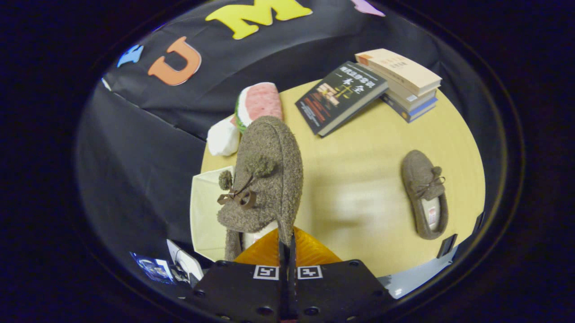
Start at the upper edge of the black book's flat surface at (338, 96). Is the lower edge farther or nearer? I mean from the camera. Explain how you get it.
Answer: Normal (right, down, forward): (-0.69, -0.12, -0.71)
Result: Nearer.
